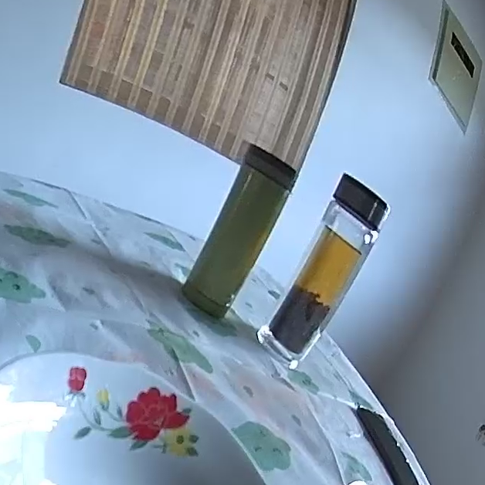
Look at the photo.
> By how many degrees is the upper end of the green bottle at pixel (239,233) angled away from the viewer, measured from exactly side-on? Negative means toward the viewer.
-6
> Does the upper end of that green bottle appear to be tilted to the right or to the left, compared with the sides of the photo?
Right
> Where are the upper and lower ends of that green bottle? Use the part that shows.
(274,156) and (198,308)
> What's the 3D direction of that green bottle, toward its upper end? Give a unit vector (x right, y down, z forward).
(0.50, -0.86, -0.12)
